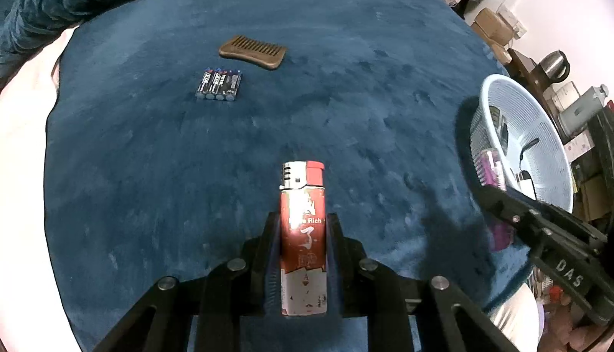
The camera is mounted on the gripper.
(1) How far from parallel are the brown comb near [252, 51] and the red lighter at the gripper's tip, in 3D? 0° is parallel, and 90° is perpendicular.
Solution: 69 deg
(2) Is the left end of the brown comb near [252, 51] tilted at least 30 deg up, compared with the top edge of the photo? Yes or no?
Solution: No
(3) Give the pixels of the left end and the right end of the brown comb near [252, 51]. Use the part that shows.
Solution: [220, 44] and [283, 60]
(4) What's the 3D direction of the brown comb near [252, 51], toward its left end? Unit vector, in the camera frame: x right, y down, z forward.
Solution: [-0.93, -0.36, 0.01]
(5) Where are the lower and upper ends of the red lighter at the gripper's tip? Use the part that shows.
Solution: [304, 316] and [303, 160]
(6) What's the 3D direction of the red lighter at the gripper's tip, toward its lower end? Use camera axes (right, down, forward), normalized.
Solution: [0.01, 0.98, -0.22]
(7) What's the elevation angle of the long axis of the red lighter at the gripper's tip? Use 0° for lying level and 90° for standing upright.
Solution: 9 deg
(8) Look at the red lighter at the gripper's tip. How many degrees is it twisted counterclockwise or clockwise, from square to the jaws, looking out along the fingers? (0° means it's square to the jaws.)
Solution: 0 deg
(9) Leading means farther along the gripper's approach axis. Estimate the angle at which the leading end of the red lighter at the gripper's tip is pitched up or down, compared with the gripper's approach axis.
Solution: 59 deg up
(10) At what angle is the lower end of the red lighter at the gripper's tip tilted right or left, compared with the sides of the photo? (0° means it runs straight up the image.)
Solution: 0 deg
